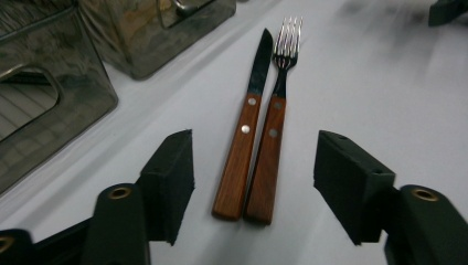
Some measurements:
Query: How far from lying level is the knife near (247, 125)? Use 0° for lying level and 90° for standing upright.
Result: 2 degrees.
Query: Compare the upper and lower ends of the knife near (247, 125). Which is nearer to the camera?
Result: Lower.
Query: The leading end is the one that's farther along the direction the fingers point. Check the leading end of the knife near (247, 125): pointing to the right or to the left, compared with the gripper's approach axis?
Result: Right.
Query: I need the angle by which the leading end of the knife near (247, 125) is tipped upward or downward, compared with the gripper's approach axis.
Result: 33 degrees up.
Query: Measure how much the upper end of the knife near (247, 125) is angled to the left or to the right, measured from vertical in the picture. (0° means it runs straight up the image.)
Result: 13 degrees right.
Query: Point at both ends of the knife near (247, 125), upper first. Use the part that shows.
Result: (268, 29) and (225, 218)
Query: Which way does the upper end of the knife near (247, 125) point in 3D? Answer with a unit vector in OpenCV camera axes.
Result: x=0.20, y=-0.76, z=0.61
